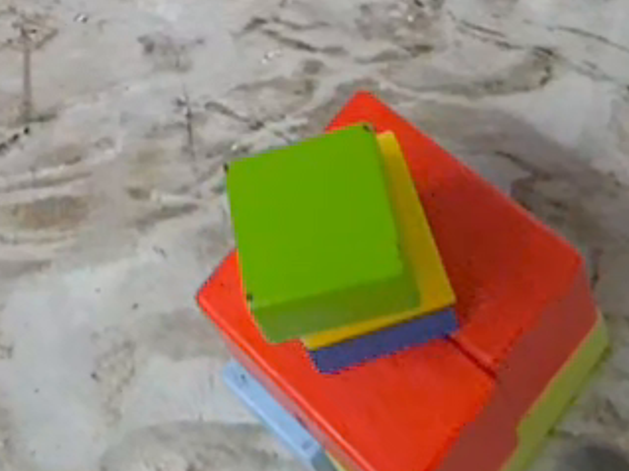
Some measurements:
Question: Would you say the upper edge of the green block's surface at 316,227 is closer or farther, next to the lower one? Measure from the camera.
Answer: farther

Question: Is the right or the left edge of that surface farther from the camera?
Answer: the left edge

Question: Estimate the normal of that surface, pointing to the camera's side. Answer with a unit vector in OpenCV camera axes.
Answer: [-0.23, -0.45, -0.86]

